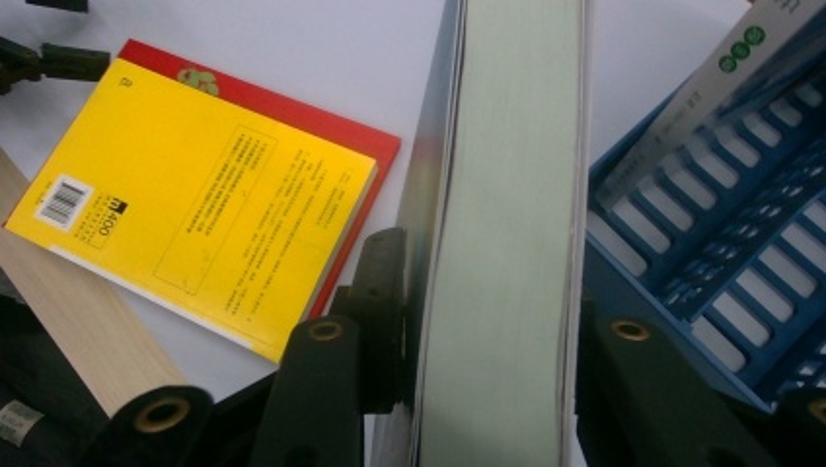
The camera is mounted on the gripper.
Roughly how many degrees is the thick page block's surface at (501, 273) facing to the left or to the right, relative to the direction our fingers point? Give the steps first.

Normal (right, down, forward): (-0.10, -0.16, -0.98)
Fingers: (-0.01, -0.31, 0.95)
Result: 7 deg left

